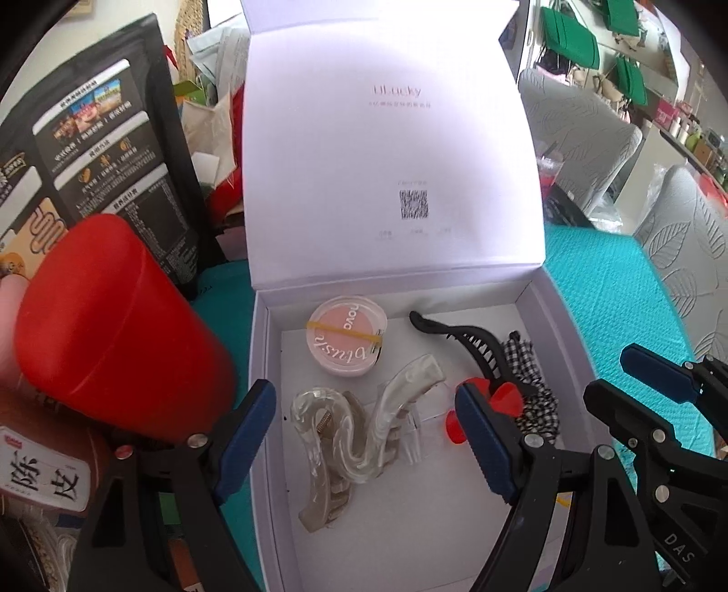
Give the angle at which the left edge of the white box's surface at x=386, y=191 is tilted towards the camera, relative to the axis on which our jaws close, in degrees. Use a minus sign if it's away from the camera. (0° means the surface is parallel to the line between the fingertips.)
4
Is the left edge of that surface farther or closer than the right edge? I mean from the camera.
closer
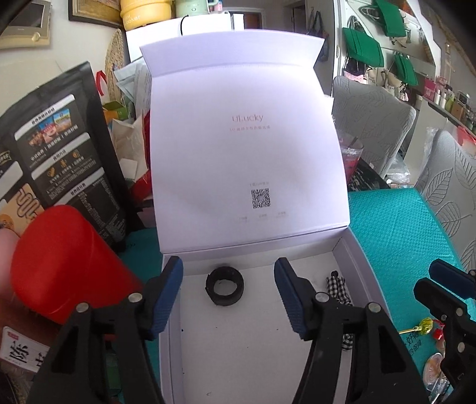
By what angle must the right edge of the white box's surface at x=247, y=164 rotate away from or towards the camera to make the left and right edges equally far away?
turn it 7° towards the camera
